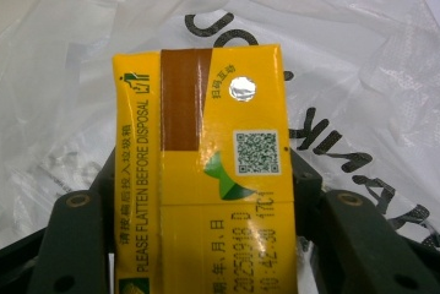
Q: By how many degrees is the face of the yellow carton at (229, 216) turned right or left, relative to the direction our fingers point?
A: 2 deg left
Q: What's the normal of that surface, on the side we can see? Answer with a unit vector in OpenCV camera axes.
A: (0.10, -0.07, -0.99)
